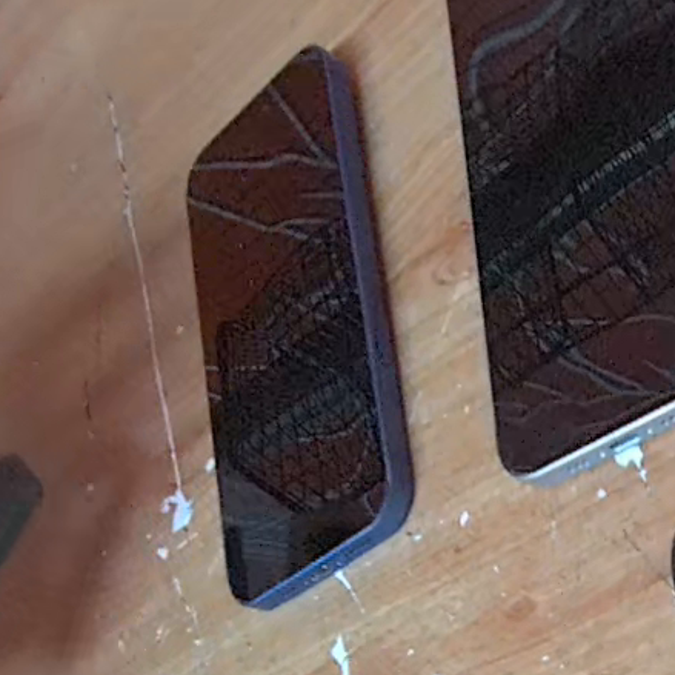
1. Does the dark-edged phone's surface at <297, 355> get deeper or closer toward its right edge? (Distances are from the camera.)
Closer
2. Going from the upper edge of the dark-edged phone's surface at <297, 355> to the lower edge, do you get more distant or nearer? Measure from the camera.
Nearer
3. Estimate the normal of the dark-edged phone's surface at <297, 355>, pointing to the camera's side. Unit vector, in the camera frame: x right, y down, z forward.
x=-0.77, y=-0.35, z=-0.53
